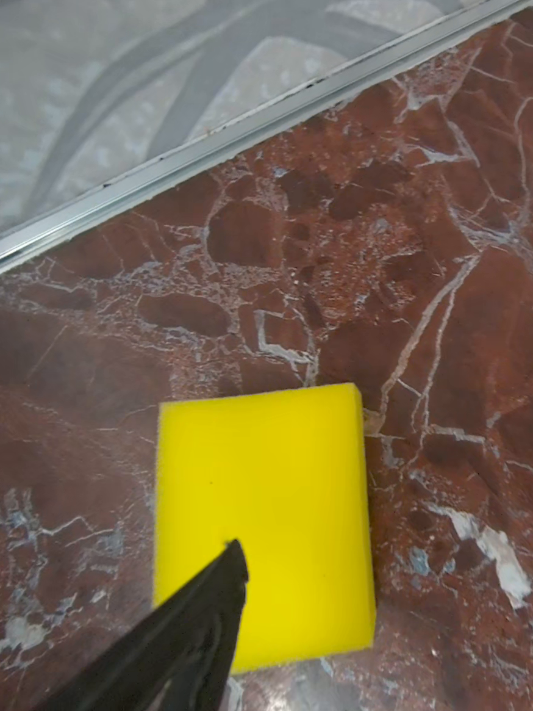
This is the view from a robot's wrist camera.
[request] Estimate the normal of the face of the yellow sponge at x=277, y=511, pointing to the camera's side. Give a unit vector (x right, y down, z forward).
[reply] [-0.28, -0.22, -0.94]
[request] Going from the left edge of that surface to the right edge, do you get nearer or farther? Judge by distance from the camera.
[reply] nearer
